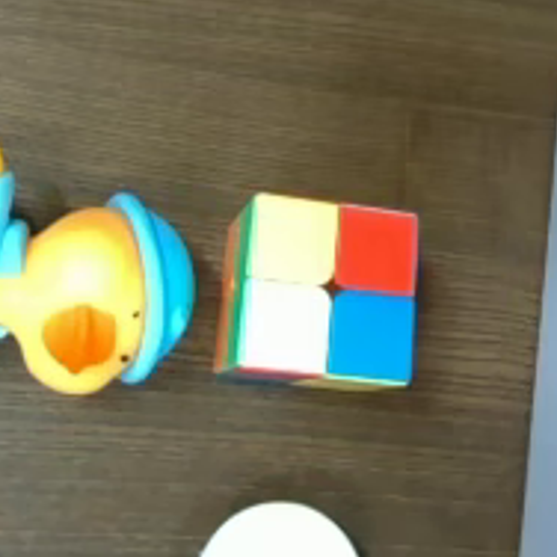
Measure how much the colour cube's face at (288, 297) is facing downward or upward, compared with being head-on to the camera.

7° up

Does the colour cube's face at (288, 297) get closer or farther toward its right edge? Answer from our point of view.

Farther

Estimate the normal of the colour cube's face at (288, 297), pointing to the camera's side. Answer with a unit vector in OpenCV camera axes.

(0.19, -0.14, -0.97)

